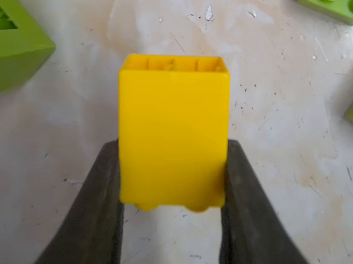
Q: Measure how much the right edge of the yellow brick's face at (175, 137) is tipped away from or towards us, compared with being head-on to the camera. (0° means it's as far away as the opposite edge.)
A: 1 deg towards
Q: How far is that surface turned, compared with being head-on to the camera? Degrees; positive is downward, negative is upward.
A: 30
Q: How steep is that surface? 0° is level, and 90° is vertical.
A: 11 deg
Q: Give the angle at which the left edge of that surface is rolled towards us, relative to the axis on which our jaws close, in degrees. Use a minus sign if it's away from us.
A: -2
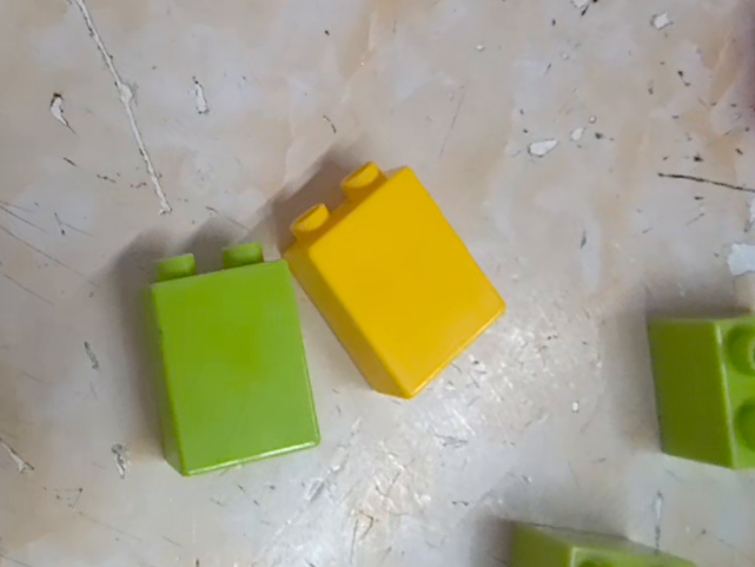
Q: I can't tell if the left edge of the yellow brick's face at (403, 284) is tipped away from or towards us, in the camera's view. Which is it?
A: towards
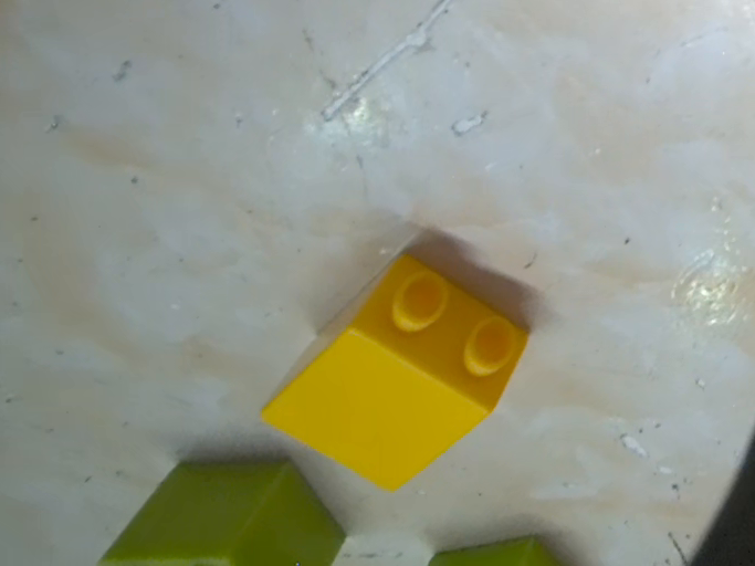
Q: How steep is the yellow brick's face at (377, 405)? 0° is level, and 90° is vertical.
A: 1 deg
